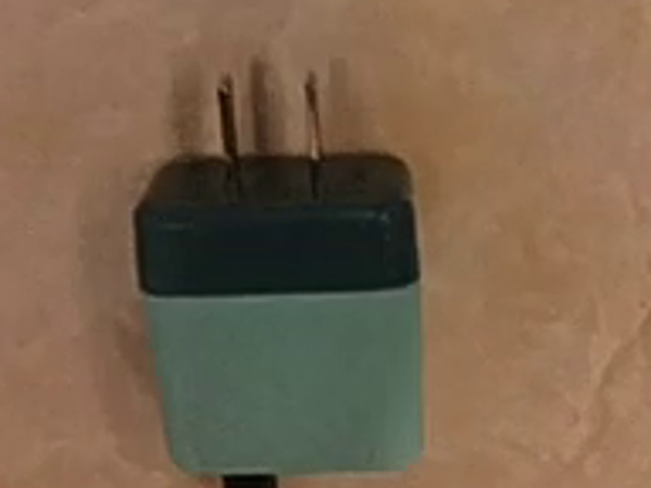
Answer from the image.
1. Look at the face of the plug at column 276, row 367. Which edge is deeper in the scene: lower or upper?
Lower
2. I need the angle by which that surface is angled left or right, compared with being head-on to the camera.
Left by 6 deg
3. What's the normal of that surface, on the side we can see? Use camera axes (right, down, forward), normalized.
x=-0.06, y=0.39, z=-0.92
